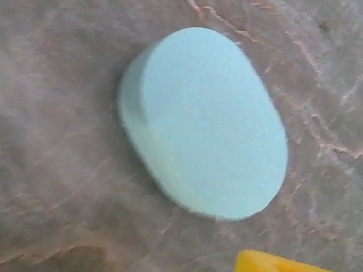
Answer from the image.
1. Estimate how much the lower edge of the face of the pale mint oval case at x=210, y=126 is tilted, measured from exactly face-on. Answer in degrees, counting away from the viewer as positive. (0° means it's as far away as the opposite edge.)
-3
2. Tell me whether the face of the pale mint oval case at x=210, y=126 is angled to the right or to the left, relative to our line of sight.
to the right
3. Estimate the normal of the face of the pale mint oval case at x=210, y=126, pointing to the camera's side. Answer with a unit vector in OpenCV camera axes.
(0.49, -0.02, -0.87)
